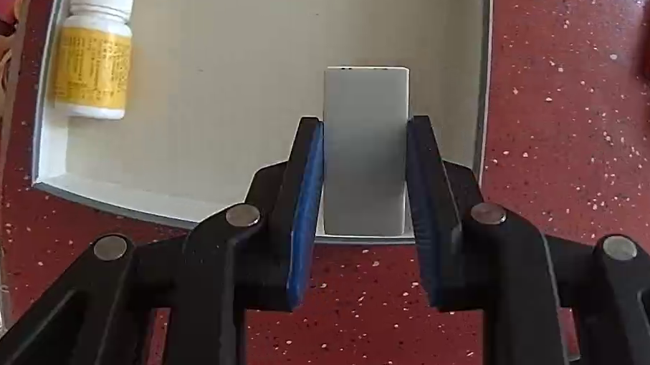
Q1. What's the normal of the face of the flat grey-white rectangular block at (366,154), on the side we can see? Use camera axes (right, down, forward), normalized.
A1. (-0.08, 0.31, -0.95)

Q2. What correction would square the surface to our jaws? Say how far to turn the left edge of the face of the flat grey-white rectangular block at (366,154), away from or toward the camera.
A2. Turn it toward the camera by 1 deg

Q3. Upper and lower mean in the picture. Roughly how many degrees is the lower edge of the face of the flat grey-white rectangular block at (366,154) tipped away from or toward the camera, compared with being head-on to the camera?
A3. Away from the camera by 15 deg

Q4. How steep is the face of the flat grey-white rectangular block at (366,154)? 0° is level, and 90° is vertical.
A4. 16 deg

